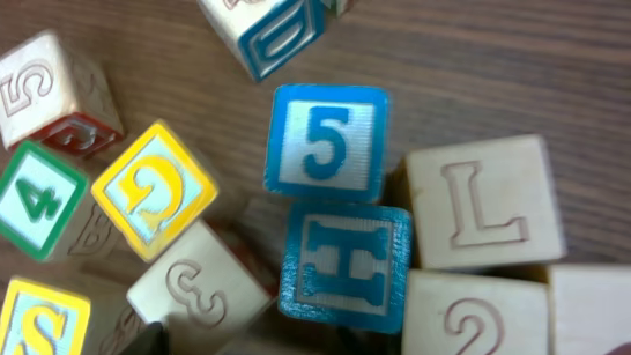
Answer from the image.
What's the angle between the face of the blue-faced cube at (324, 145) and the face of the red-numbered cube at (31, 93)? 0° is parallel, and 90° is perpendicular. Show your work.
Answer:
Normal (right, down, forward): [-0.10, -0.20, -0.97]
Other normal: [-0.06, -0.18, -0.98]
Result: 3 degrees
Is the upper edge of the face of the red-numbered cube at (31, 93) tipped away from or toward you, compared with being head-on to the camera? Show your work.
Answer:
Normal (right, down, forward): [-0.06, -0.18, -0.98]
Result: Away from me
